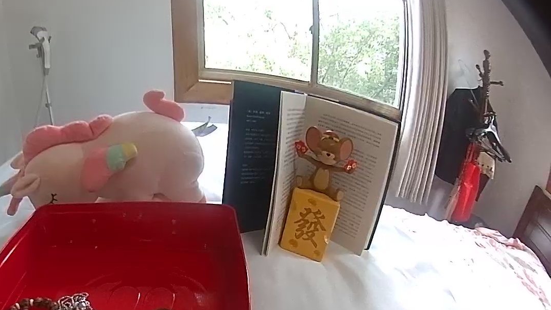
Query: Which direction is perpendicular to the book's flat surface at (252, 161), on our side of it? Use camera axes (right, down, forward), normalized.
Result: [0.62, 0.28, -0.73]
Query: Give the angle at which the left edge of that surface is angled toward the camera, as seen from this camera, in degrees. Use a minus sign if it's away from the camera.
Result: 37
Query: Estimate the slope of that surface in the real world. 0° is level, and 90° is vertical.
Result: 90°
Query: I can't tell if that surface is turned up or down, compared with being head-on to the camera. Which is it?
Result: down
